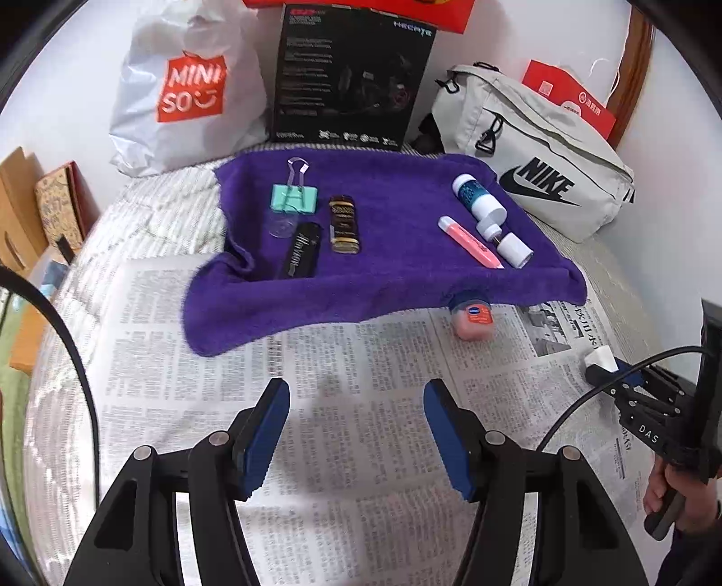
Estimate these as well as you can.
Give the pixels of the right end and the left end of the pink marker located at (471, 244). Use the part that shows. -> (501, 271) and (440, 218)
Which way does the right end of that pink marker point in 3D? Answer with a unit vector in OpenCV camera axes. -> x=0.65, y=0.67, z=-0.36
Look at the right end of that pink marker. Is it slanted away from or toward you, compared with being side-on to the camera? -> Toward.
